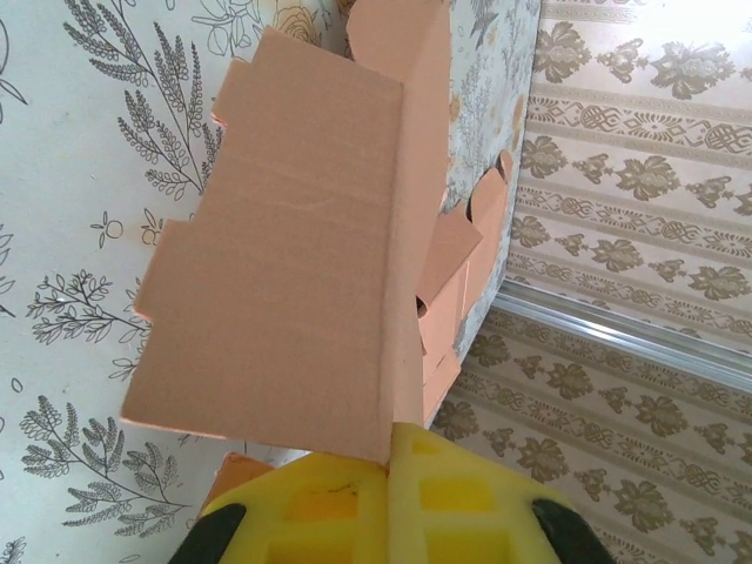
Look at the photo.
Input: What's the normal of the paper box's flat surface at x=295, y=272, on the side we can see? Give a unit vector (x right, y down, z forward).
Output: (0.32, -0.37, -0.87)
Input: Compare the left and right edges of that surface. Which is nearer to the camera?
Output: left
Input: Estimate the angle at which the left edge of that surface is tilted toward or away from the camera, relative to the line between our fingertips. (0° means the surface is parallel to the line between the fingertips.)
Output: 20° toward
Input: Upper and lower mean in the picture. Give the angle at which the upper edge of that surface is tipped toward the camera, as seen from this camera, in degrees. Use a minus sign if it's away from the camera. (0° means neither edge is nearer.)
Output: -23
